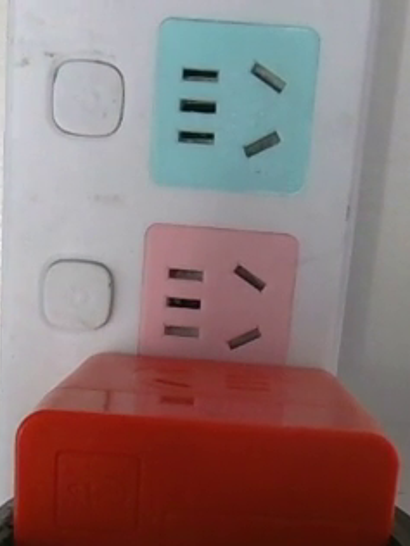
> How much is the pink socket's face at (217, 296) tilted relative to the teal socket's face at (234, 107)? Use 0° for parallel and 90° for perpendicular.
1°
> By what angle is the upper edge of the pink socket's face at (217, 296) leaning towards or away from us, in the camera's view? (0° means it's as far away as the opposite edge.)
towards by 3°
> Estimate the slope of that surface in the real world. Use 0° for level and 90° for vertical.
1°
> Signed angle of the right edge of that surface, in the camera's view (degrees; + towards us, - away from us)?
0
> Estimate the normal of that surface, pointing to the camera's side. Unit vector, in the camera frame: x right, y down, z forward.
x=-0.02, y=0.02, z=-1.00
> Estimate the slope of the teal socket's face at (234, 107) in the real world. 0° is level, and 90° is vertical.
1°
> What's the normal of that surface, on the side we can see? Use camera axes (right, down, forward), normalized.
x=-0.01, y=0.03, z=-1.00
